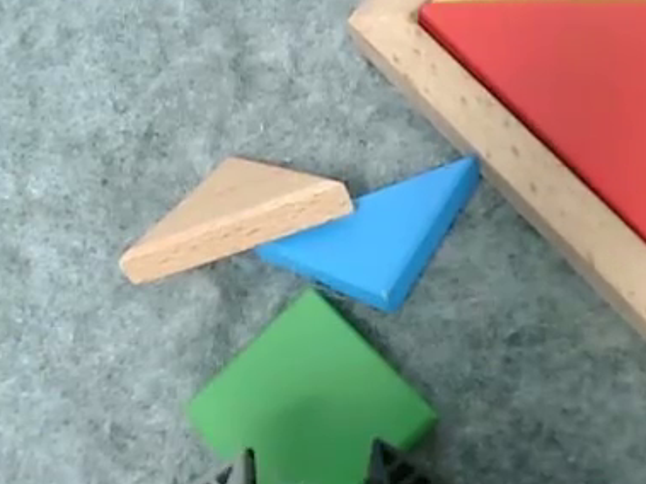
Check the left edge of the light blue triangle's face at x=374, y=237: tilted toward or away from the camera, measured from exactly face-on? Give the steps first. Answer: Normal (right, down, forward): (-0.26, -0.42, -0.87)
Result: Away from the camera
